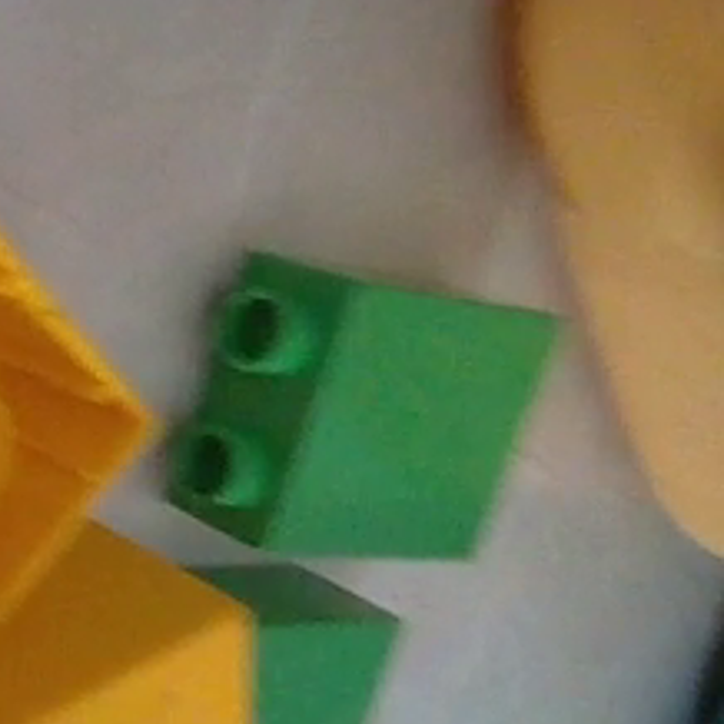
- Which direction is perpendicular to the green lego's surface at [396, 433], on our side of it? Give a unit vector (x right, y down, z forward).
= [0.76, 0.30, -0.57]
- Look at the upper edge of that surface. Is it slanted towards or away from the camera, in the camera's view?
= Towards the camera
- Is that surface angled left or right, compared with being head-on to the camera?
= Right
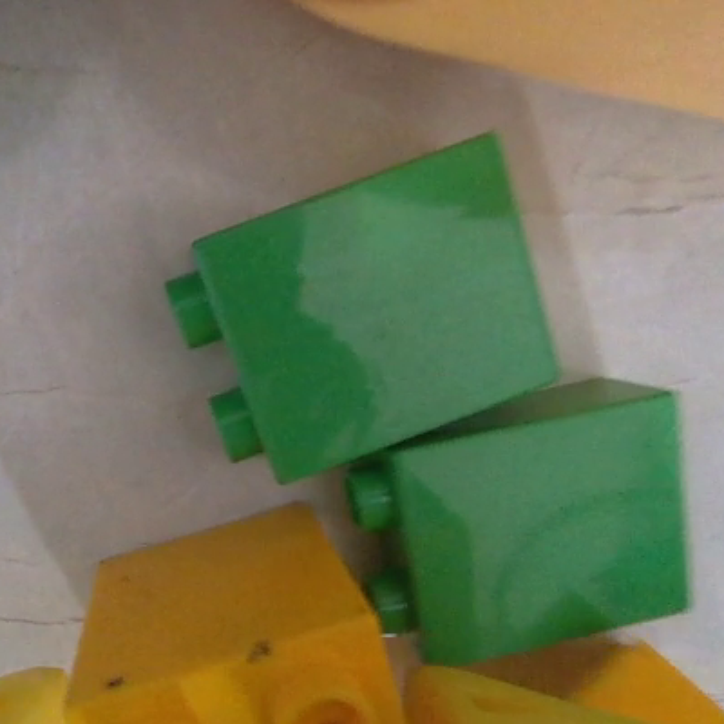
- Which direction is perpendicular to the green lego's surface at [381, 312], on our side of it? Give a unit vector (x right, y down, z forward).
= [0.25, 0.11, -0.96]
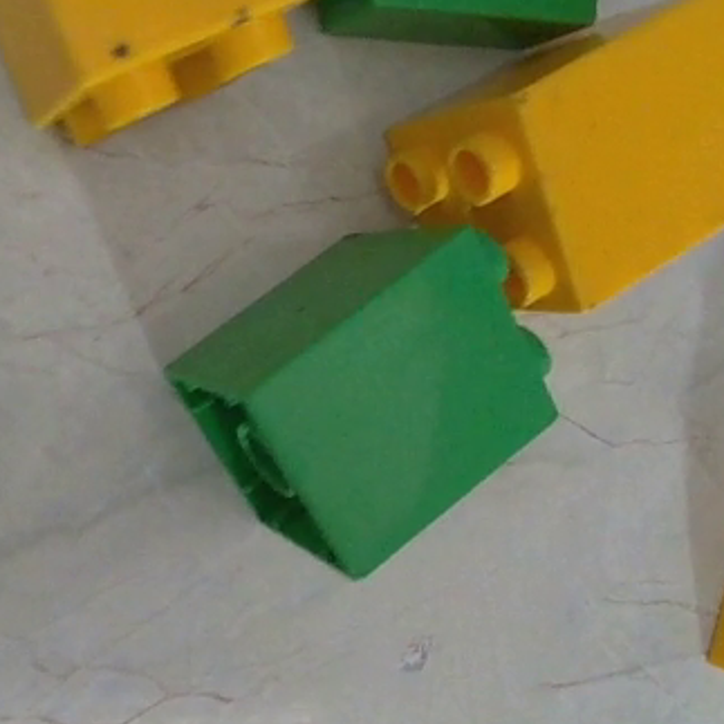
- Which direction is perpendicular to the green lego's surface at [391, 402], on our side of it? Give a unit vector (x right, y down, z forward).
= [0.50, 0.08, -0.86]
